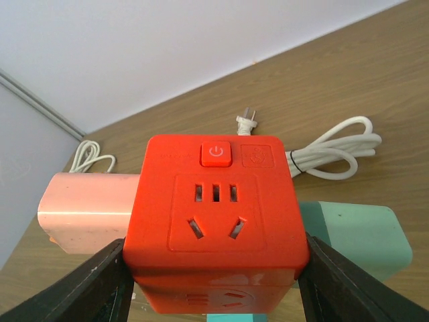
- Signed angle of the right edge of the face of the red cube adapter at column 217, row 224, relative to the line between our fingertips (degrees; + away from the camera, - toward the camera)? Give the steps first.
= Normal (right, down, forward): (0.01, -0.64, -0.77)
Line between the fingertips: (1.00, -0.01, -0.01)
Result: 1
